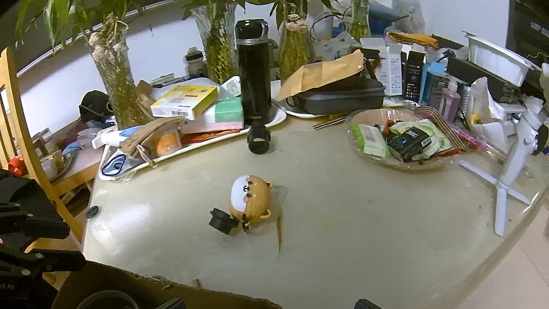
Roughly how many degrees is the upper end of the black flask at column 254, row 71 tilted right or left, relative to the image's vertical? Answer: Left by 6 degrees.
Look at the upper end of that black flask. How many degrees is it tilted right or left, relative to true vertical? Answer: 0 degrees.
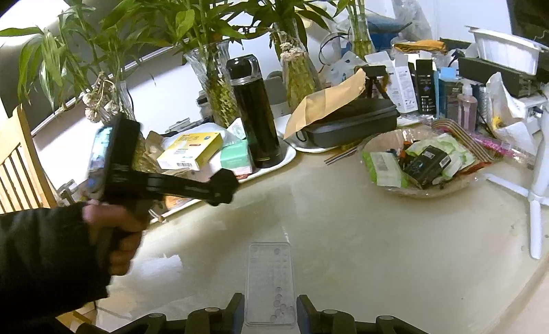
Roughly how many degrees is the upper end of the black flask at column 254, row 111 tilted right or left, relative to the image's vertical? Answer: Left by 16 degrees.
